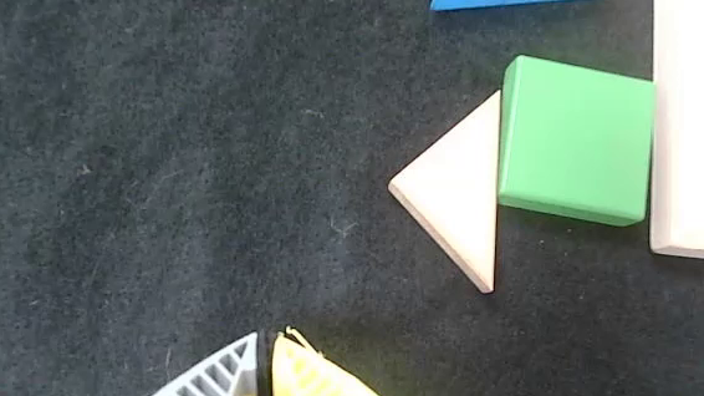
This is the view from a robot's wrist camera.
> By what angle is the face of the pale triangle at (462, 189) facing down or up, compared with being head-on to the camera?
12° up
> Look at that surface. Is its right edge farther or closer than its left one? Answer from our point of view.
farther
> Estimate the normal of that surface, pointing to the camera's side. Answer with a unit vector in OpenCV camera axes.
x=0.12, y=-0.19, z=-0.97
